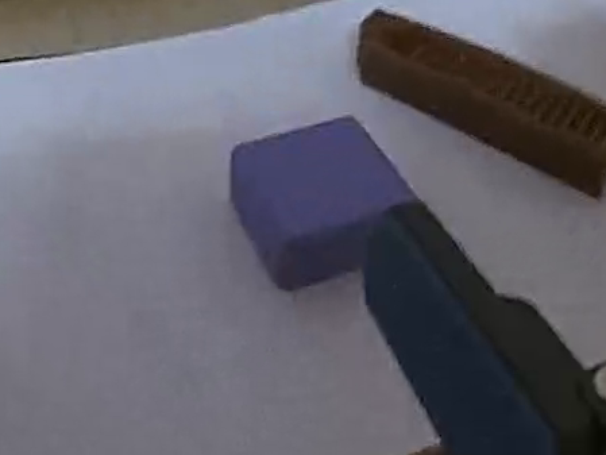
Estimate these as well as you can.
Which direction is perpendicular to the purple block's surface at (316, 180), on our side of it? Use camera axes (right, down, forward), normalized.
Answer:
x=0.07, y=-0.67, z=-0.74
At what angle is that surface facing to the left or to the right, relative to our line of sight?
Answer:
6 degrees to the right
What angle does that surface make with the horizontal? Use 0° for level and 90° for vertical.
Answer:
1 degree
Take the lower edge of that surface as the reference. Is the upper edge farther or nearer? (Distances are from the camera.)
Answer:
farther
